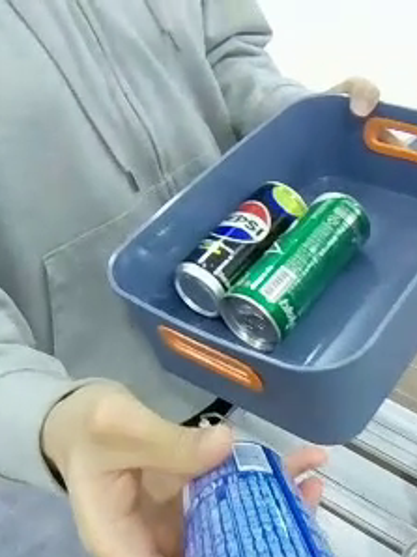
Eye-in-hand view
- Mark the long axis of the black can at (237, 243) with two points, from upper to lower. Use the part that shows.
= (292, 188) and (182, 300)
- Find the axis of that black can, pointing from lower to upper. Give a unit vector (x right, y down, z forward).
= x=0.59, y=-0.63, z=0.51
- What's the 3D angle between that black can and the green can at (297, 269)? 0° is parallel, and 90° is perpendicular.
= 2 degrees
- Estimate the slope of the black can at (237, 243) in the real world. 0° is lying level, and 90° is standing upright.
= 3 degrees
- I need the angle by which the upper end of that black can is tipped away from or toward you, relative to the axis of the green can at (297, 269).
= 1 degree away from me
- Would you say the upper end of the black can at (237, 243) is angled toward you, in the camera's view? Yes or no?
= no
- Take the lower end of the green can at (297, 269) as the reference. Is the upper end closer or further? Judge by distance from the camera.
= further
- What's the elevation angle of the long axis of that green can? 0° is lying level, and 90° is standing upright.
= 1 degree
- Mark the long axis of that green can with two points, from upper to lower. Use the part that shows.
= (355, 201) and (239, 338)
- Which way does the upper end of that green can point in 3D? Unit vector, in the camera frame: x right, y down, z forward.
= x=0.59, y=-0.64, z=0.49
